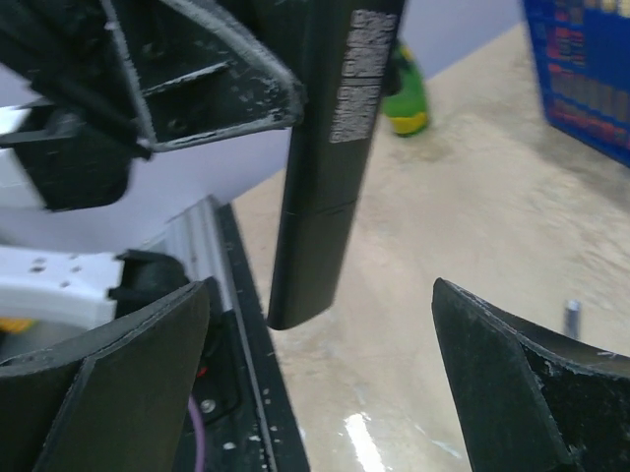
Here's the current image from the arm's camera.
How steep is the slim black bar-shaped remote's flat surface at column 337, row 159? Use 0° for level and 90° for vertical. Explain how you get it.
Normal (right, down, forward): x=0.60, y=0.50, z=-0.62
Up: x=-0.42, y=-0.59, z=-0.69
Result: 83 degrees
